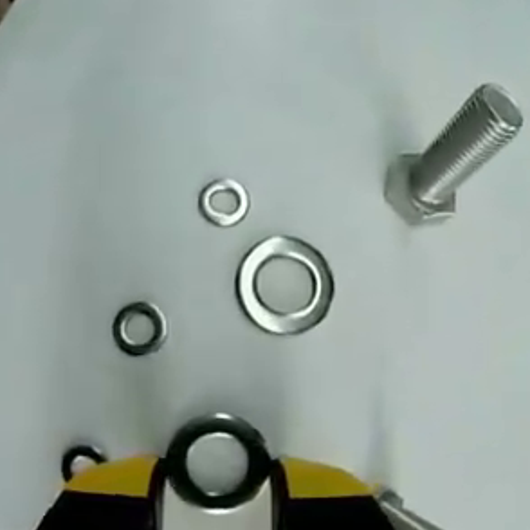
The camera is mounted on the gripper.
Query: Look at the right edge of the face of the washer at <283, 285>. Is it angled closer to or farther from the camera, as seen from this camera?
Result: farther
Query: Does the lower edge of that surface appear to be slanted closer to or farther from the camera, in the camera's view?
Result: closer
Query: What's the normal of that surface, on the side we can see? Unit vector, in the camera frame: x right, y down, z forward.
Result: [0.14, -0.30, -0.94]
